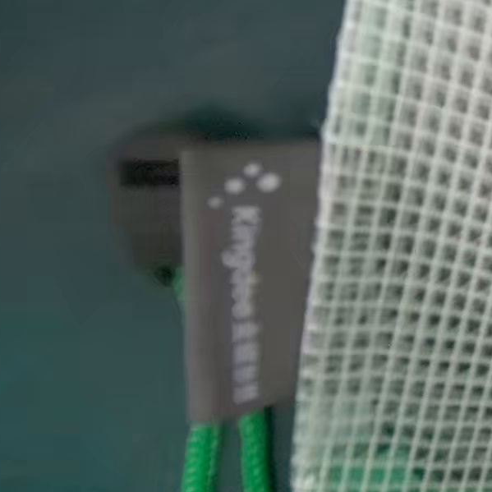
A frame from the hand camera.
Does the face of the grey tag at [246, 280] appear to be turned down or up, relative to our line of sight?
down
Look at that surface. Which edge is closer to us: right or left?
the right edge
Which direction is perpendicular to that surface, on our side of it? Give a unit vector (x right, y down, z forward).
x=-0.19, y=0.39, z=-0.90
